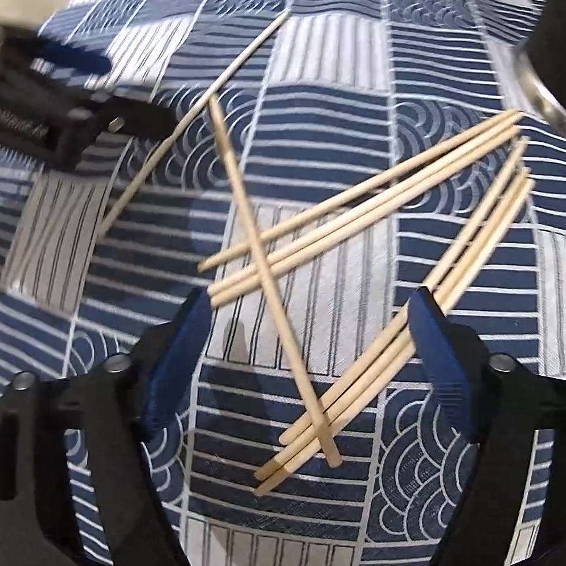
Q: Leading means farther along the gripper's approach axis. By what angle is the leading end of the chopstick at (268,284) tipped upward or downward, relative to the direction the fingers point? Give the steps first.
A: Ends: upper (211,97); lower (337,465)
Axis, lower to upper (right, down, forward): (-0.32, -0.91, 0.26)
Fingers: (0.06, -0.46, 0.88)
Result: 47° upward.
